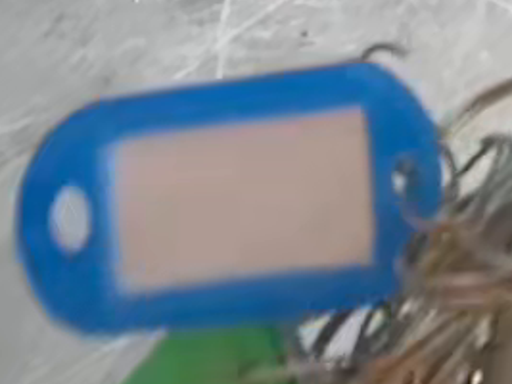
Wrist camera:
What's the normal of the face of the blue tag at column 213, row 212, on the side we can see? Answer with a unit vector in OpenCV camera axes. x=-0.57, y=0.21, z=-0.79
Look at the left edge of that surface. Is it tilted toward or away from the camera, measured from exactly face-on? Away from the camera
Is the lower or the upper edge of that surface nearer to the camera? The upper edge
